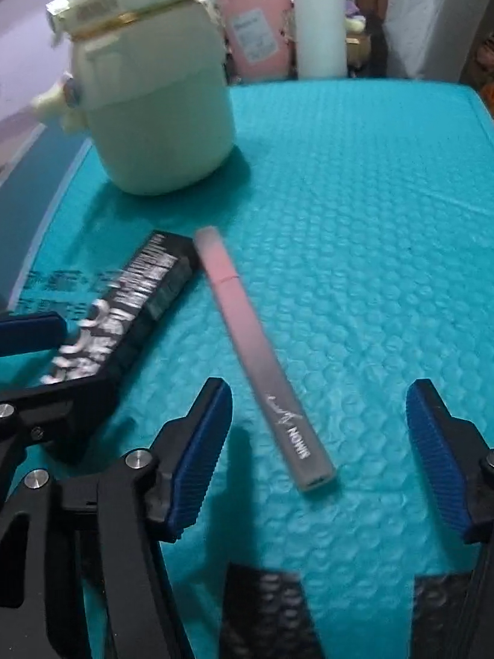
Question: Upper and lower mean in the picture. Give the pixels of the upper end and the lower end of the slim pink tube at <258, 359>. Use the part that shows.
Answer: <202, 228> and <321, 486>

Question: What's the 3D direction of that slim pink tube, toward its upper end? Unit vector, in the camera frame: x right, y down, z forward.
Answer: x=-0.33, y=-0.74, z=0.58

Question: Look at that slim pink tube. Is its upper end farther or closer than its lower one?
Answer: farther

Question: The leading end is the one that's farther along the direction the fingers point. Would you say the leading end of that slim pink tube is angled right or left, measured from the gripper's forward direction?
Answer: left

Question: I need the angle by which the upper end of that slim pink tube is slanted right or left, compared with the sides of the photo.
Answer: 25° left

